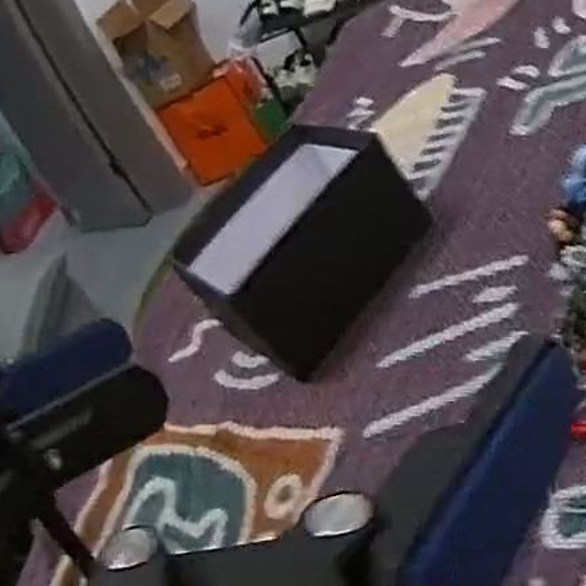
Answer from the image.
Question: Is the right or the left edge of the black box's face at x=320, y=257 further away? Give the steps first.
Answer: Normal (right, down, forward): x=0.43, y=0.19, z=-0.88
Result: the right edge

